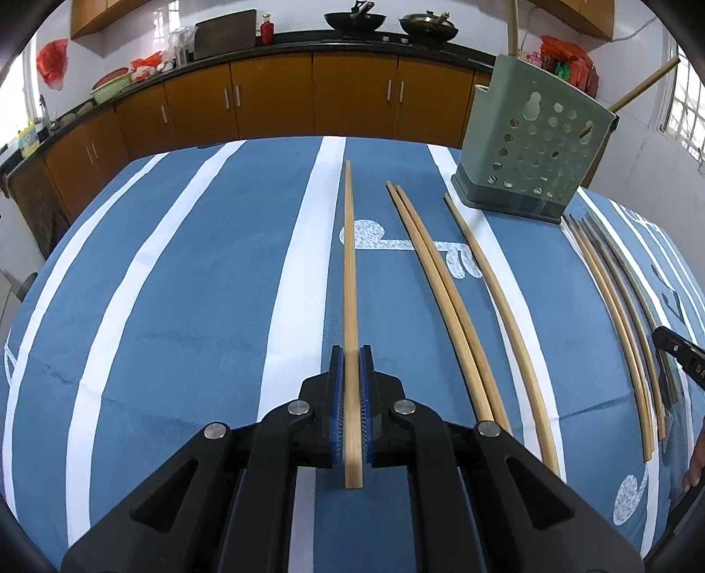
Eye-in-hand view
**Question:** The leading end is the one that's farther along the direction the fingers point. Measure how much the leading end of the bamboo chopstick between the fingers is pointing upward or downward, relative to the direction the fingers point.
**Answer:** 35° up.

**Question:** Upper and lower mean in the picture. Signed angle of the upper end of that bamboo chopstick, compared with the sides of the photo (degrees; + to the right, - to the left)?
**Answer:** -1

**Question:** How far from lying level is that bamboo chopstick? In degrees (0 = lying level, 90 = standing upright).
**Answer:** 2°.

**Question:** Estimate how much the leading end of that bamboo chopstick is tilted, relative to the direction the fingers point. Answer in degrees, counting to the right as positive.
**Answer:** -1

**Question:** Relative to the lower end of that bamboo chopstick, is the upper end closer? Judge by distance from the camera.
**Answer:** No.

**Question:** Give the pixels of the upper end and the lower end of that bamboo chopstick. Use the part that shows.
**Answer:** [347, 161] and [355, 488]

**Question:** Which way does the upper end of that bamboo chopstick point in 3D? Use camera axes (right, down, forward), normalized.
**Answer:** (-0.02, -0.77, 0.64)

